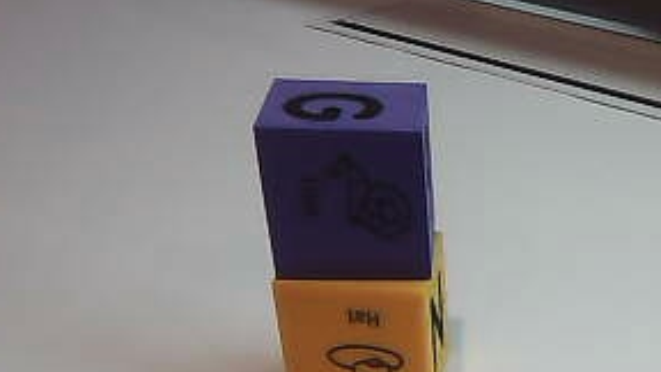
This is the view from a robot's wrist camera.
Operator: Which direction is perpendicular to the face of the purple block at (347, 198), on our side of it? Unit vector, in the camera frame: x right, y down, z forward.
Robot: [-0.10, 0.36, -0.93]
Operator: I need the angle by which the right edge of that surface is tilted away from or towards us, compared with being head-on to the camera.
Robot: Towards by 5°.
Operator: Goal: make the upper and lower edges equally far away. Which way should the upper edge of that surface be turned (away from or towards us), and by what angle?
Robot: Turn it away from us by 22°.
